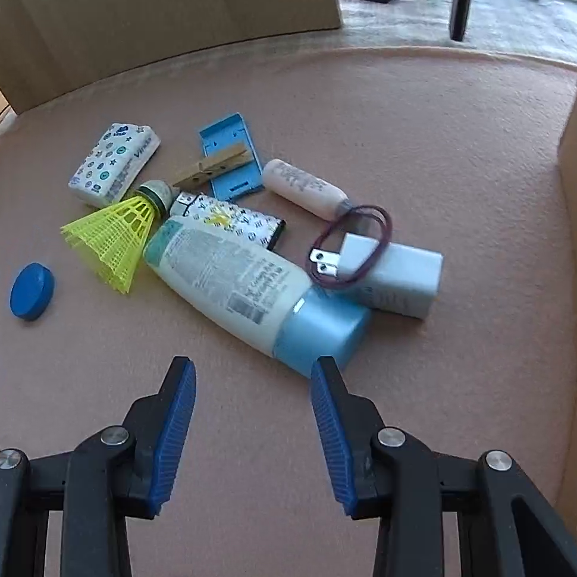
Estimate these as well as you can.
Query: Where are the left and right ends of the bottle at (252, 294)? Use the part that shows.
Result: (155, 232) and (351, 356)
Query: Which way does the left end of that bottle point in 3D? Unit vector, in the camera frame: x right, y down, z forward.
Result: (-0.77, -0.45, 0.45)
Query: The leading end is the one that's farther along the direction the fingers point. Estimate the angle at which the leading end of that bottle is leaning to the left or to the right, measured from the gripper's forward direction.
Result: 49 deg left
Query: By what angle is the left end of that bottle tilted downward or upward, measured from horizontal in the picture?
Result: 32 deg up
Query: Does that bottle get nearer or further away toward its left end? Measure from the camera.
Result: Further away
